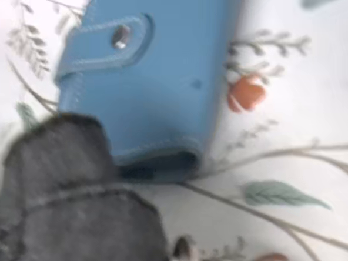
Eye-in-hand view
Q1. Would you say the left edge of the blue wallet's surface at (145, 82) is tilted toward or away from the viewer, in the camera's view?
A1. away from the viewer

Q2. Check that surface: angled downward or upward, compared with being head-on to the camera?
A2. upward

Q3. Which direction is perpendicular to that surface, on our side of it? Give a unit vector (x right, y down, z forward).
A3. x=-0.30, y=-0.60, z=-0.74

